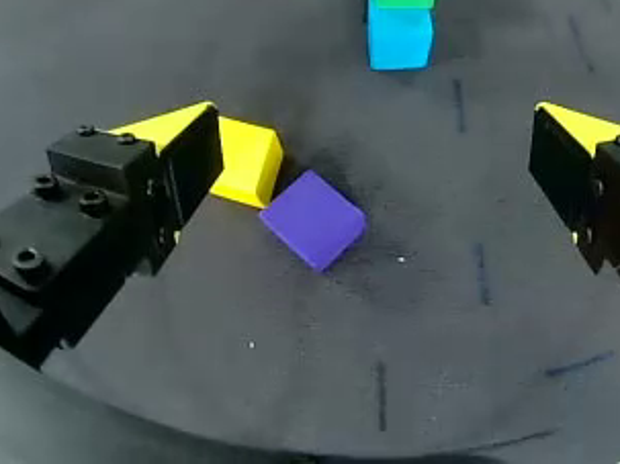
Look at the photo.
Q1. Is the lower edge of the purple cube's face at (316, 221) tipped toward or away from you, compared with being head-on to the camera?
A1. Toward me

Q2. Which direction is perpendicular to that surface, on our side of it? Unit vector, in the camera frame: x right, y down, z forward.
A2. x=-0.11, y=-0.15, z=-0.98

